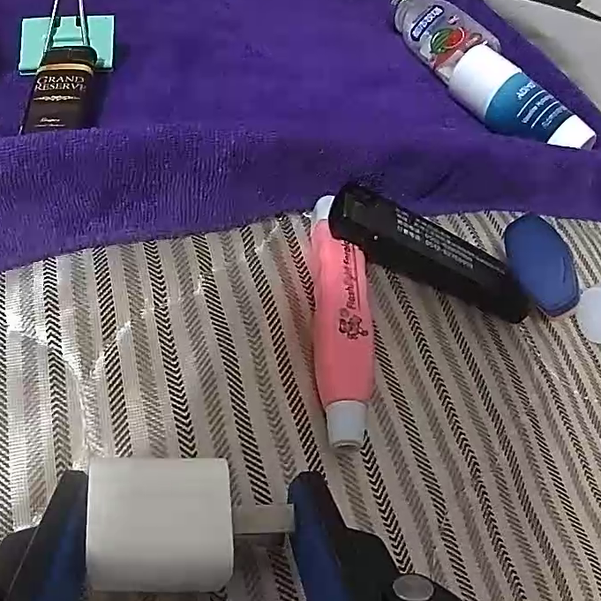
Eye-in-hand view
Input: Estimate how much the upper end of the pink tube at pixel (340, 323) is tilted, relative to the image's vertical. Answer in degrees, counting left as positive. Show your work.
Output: Ends: upper (323, 196); lower (352, 450)
Result: 6
